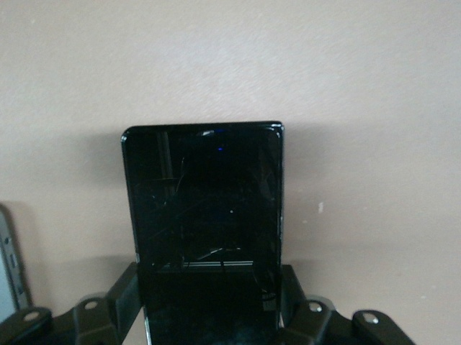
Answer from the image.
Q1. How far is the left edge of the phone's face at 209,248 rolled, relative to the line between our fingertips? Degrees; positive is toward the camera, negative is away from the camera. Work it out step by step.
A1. Normal (right, down, forward): [-0.04, 0.20, -0.98]
Line between the fingertips: [1.00, -0.01, 0.00]
Result: -2

